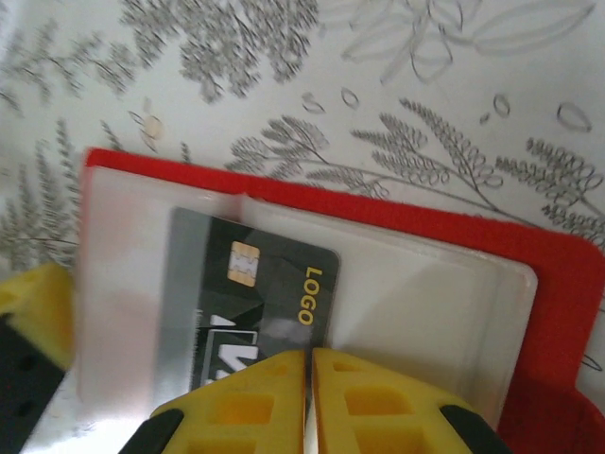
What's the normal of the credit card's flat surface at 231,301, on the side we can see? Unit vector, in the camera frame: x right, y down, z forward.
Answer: (-0.46, 0.07, -0.89)
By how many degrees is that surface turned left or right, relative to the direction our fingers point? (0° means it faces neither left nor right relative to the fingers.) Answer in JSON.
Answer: {"direction": "left", "degrees": 28}
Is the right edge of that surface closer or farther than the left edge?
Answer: closer
